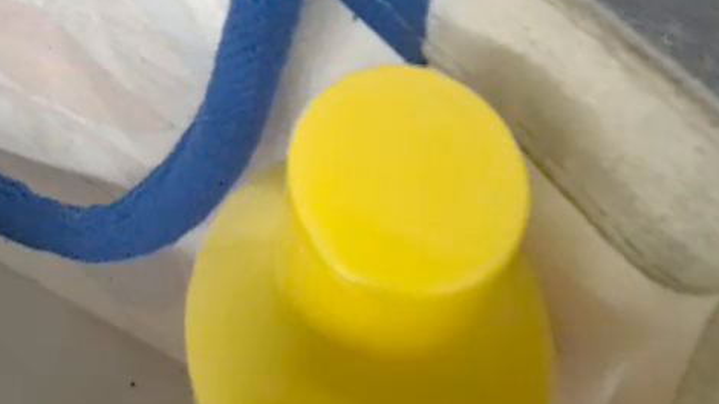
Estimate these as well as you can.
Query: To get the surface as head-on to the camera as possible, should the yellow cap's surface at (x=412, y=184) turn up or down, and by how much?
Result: Turn it down by 25°
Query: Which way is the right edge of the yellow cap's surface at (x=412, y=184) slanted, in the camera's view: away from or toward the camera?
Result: Away
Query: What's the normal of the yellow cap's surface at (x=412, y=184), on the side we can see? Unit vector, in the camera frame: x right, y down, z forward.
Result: x=0.10, y=-0.40, z=-0.91
